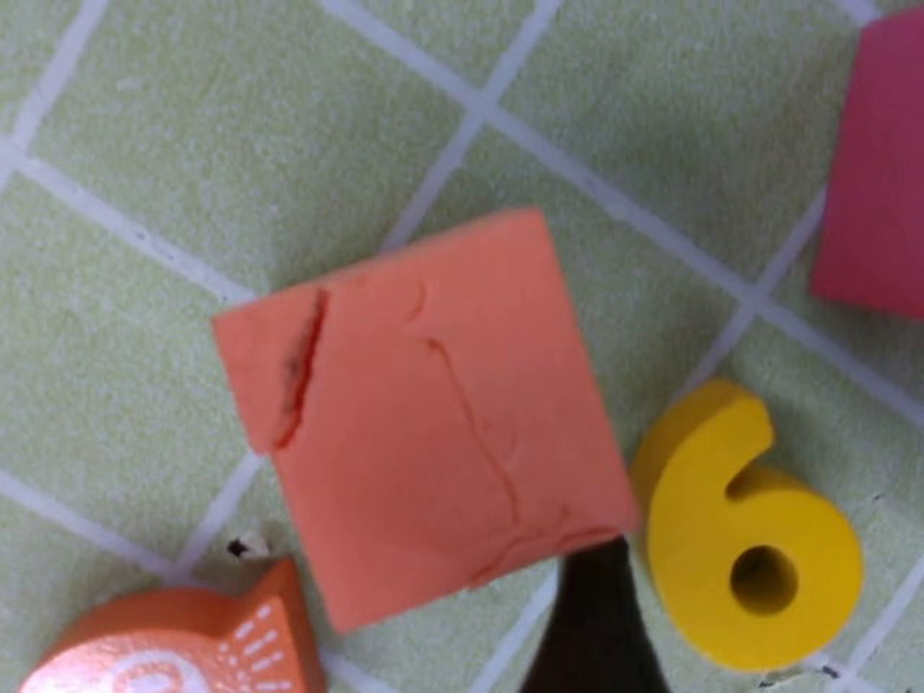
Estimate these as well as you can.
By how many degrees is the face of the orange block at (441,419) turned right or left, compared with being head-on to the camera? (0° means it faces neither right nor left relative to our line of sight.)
Right by 3°.
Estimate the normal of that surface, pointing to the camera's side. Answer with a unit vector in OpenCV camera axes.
x=0.08, y=0.07, z=-0.99
